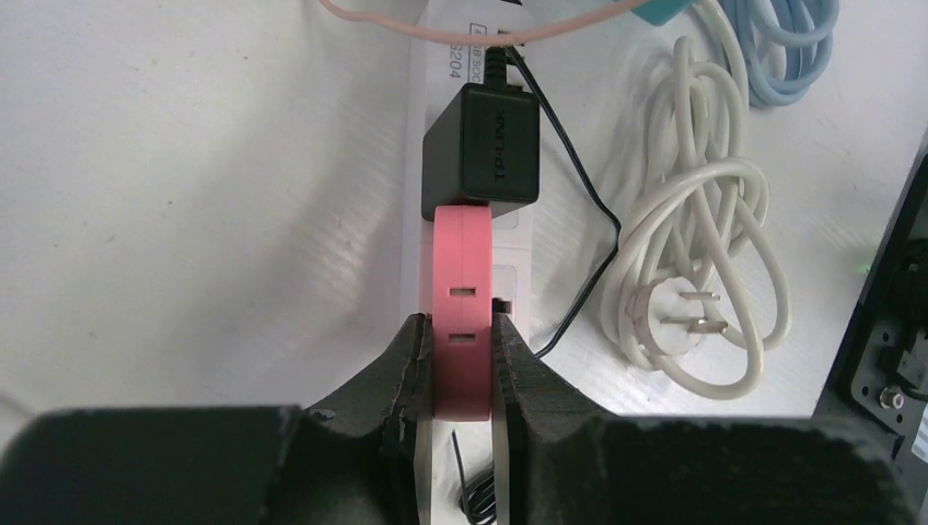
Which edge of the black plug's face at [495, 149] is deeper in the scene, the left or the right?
the right edge
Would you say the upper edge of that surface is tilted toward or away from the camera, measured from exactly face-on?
away from the camera
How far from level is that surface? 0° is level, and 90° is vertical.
4°
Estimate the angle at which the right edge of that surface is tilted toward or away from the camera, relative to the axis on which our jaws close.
away from the camera by 20°
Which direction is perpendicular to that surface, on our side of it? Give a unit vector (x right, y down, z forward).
(0.32, -0.11, -0.94)
